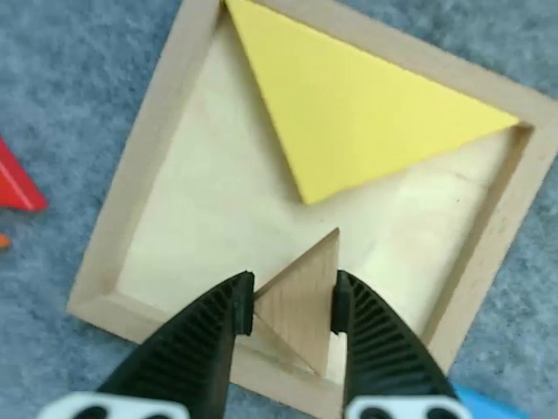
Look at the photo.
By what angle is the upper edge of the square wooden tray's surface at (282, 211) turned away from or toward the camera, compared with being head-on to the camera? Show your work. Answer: Normal (right, down, forward): [-0.06, 0.09, -0.99]
Result: toward by 6 degrees
